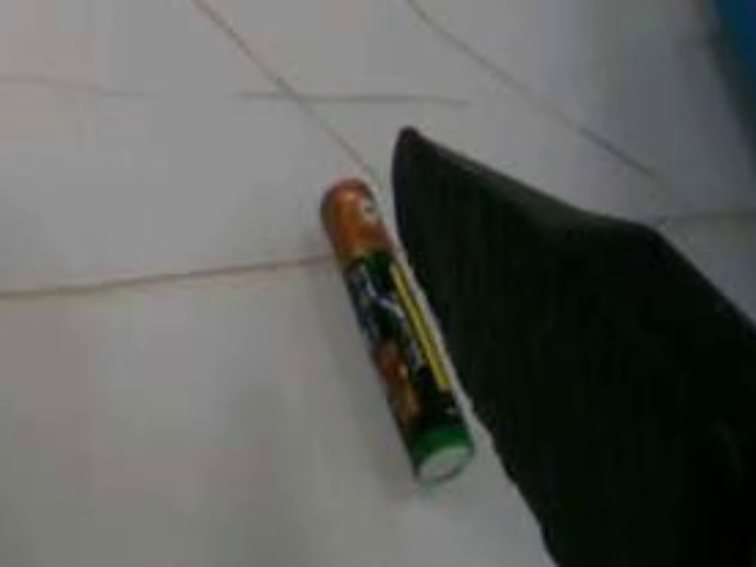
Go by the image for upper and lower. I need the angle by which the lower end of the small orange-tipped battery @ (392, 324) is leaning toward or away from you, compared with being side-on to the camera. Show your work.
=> Ends: lower (449, 476); upper (338, 182)
Axis, upper to lower (right, down, forward): x=0.36, y=0.79, z=-0.49
Result: 28° toward
